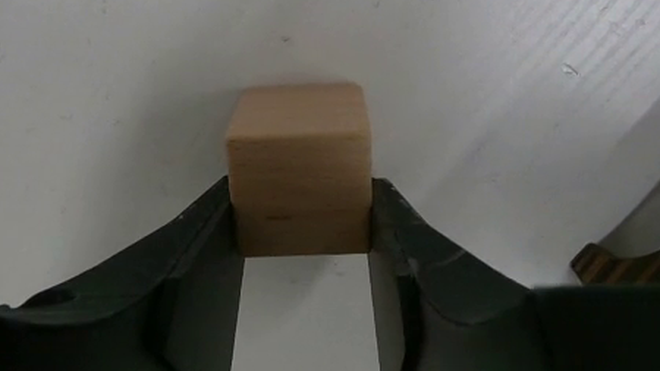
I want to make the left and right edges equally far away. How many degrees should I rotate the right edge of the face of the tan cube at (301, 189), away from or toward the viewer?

Turn it away from the viewer by 3 deg

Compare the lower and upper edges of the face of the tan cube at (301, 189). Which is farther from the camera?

Lower

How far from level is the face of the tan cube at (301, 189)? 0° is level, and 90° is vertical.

2 deg

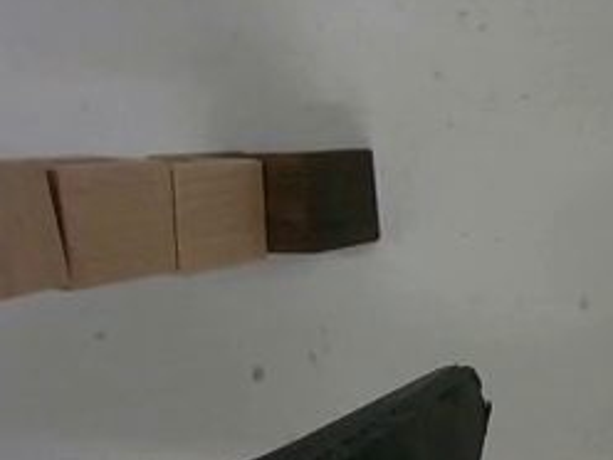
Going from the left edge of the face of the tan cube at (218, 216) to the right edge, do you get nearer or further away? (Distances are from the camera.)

Further away

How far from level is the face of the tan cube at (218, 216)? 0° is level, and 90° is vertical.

90 deg

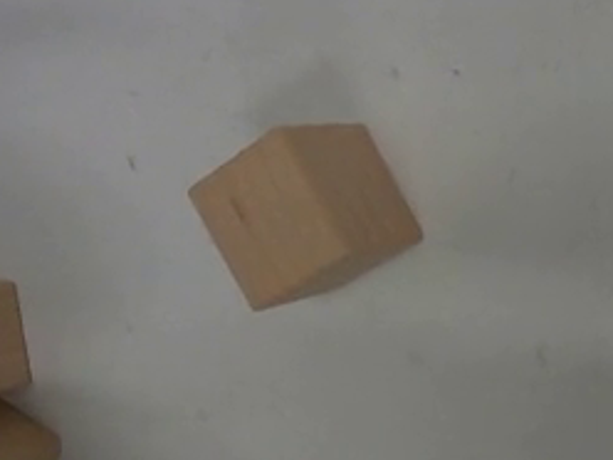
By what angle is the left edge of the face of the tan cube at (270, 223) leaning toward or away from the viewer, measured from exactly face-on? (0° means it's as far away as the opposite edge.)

Away by 38 deg

